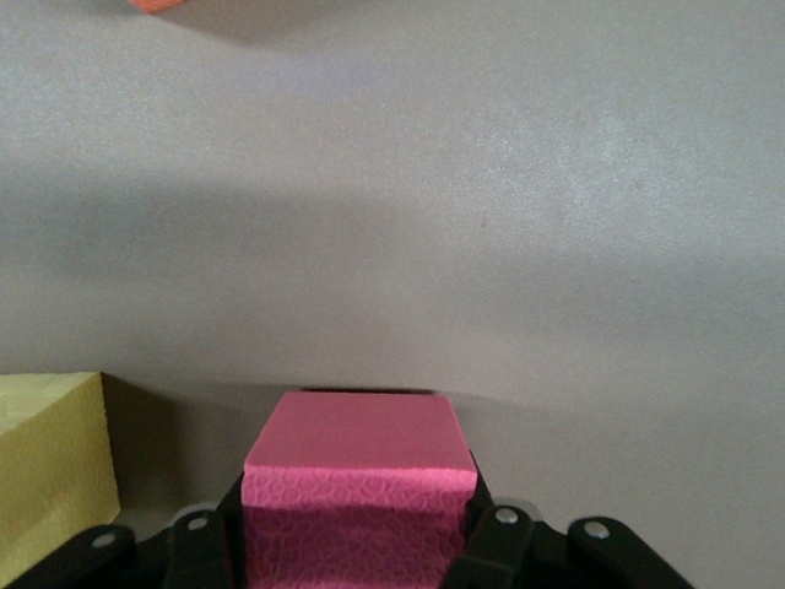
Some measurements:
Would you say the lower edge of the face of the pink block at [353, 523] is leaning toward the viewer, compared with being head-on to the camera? No
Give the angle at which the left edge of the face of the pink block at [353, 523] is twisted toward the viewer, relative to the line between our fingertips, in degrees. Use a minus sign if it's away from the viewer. 3
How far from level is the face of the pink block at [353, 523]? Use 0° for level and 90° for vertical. 7°
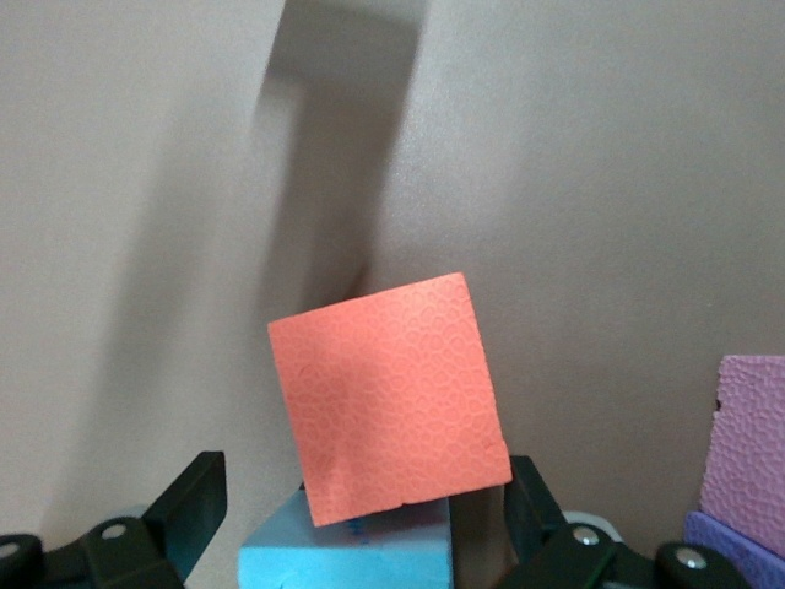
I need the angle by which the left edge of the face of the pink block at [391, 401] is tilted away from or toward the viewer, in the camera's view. Away by 5°
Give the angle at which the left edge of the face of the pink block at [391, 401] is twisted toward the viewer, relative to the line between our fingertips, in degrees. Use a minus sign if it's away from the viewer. -5
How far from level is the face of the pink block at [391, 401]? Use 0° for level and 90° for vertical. 1°
